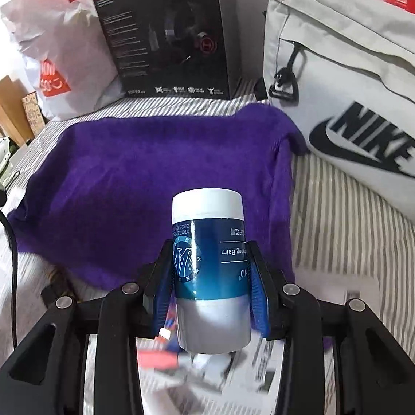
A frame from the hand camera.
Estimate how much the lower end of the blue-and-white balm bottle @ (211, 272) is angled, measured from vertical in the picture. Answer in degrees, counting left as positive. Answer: -4
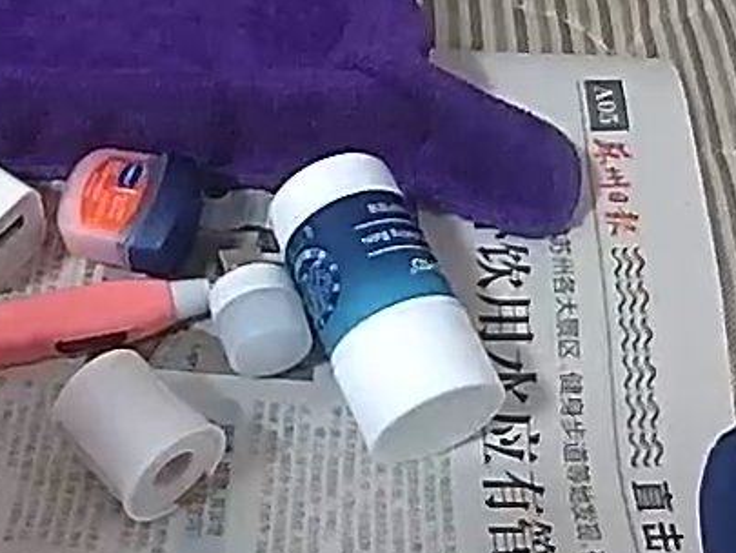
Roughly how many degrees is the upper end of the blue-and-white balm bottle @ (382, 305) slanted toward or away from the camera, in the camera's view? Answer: Away by 27 degrees
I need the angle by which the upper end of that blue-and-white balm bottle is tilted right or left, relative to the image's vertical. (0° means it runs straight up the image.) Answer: Left by 24 degrees
